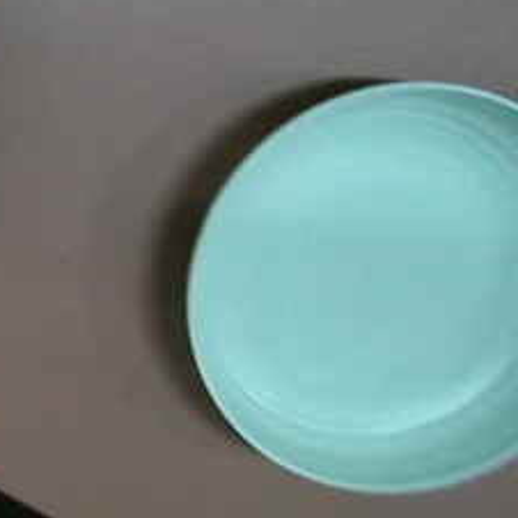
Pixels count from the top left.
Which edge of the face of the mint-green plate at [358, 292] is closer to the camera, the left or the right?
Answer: the left edge
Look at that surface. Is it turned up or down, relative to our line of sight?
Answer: down
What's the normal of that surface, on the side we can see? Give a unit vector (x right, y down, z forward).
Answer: x=0.46, y=0.33, z=-0.83
